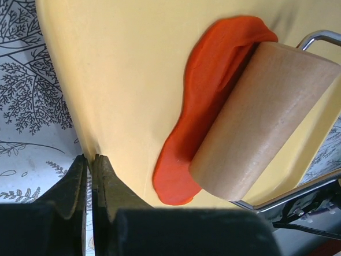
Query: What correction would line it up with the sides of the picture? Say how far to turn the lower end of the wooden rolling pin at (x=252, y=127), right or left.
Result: turn it 33 degrees right
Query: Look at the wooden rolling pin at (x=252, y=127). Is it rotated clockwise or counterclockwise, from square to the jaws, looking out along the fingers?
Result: clockwise
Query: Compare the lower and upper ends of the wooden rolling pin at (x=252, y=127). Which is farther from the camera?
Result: lower
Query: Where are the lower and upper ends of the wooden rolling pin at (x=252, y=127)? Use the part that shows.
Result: (x=210, y=193) and (x=302, y=50)
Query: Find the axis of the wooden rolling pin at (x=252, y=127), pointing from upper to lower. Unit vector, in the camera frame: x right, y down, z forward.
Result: (-0.39, 0.85, 0.36)
